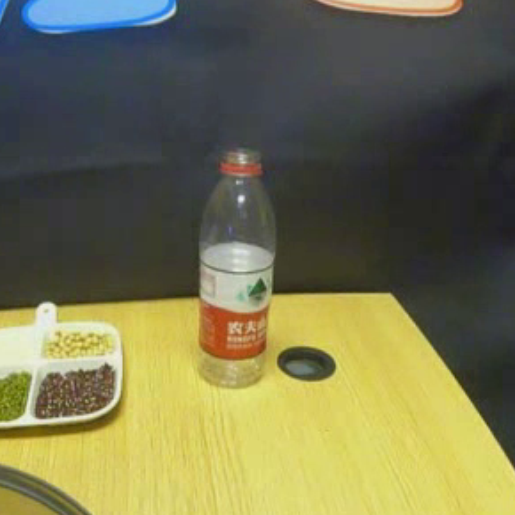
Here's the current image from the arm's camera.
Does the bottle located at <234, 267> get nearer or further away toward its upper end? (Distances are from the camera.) nearer
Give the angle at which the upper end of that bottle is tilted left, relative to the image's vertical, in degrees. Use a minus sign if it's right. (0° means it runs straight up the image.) -3
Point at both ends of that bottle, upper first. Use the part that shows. <239, 148> and <226, 386>
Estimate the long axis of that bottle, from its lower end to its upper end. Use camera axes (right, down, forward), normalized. x=0.07, y=-0.97, z=-0.22
